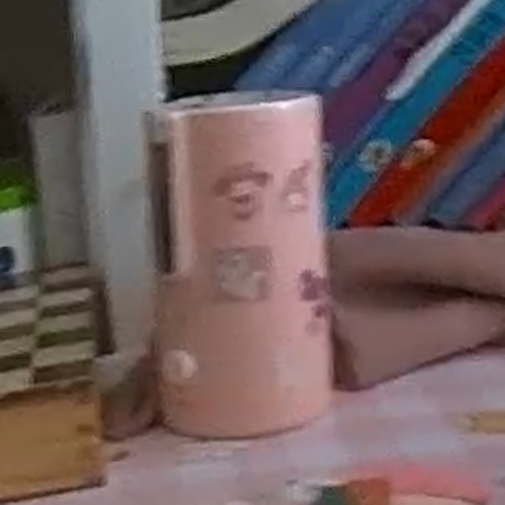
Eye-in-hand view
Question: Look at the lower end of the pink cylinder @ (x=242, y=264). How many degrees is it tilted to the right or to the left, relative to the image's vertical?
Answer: 3 degrees to the right

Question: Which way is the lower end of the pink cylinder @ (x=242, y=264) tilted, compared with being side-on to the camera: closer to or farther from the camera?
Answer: farther from the camera

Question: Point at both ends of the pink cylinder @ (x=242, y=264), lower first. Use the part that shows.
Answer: (x=252, y=437) and (x=235, y=93)

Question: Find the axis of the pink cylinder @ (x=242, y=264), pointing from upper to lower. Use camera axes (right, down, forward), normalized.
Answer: [0.07, 0.98, 0.21]

